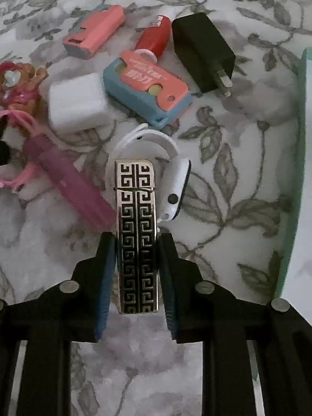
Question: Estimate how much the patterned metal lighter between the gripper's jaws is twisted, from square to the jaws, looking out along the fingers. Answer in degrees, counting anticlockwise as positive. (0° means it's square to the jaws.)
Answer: 2

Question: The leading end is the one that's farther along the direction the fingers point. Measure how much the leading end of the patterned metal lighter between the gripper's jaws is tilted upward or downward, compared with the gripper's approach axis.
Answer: 61° upward

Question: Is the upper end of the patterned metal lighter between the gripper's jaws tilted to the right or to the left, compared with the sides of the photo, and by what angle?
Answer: 2° to the left

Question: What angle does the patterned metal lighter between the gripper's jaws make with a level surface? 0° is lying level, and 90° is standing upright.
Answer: 5°

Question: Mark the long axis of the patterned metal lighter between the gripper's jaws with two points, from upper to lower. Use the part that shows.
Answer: 135,159 and 140,314

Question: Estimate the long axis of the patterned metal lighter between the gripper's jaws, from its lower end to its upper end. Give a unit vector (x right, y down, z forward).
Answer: [-0.05, -0.99, 0.11]

